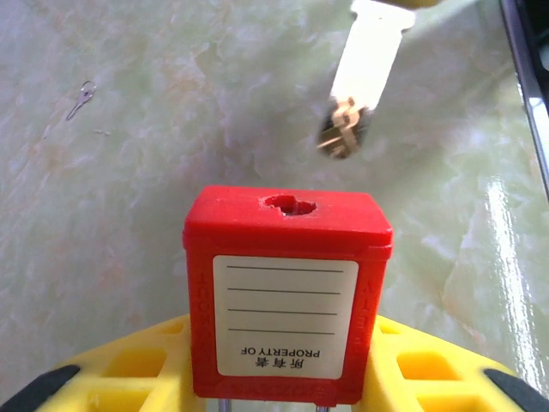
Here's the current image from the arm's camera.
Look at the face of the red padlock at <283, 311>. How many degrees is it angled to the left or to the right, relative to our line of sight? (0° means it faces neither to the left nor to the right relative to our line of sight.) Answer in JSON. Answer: {"direction": "right", "degrees": 2}
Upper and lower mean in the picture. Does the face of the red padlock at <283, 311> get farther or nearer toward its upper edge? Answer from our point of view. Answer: Nearer.
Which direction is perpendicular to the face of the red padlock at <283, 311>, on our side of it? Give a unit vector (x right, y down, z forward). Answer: [0.00, 0.37, -0.93]
